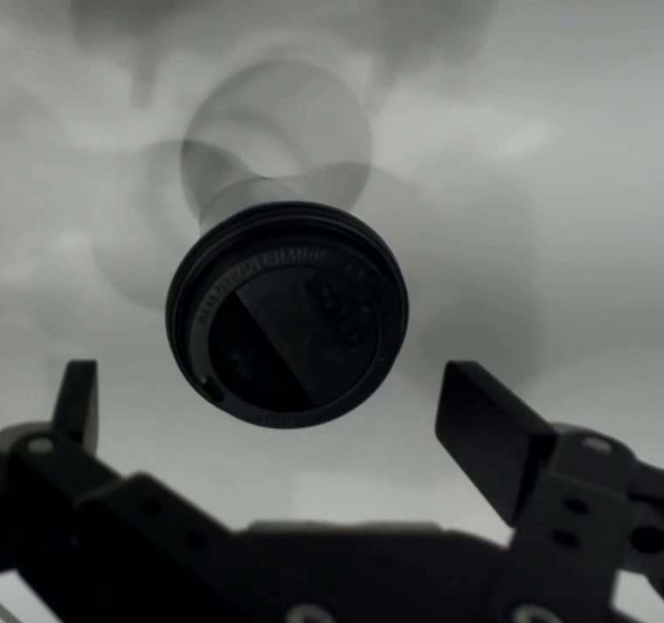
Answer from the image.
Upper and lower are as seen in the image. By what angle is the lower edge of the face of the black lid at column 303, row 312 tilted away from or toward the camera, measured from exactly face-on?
29° away from the camera
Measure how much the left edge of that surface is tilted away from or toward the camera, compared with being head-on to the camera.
7° toward the camera
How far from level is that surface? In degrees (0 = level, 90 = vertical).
5°
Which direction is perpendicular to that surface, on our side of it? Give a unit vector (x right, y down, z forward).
[0.15, 0.48, -0.87]
